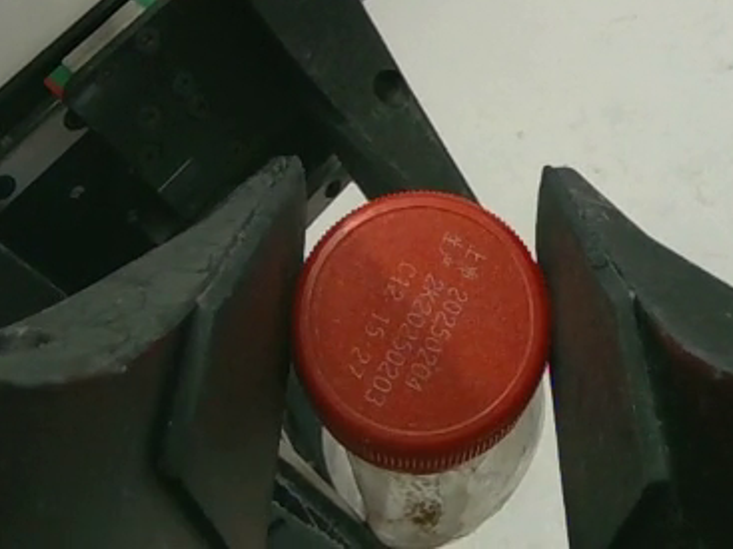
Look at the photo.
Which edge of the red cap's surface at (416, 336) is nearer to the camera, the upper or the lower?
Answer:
Lower
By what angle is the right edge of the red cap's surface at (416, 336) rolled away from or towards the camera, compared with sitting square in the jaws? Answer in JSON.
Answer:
{"direction": "none", "degrees": 0}
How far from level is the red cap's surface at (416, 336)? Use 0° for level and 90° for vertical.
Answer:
16°
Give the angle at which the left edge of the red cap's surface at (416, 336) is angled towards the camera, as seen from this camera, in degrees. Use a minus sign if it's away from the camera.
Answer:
-1
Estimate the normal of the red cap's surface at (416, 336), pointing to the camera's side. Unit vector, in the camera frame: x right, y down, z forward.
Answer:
(-0.06, -0.26, -0.96)
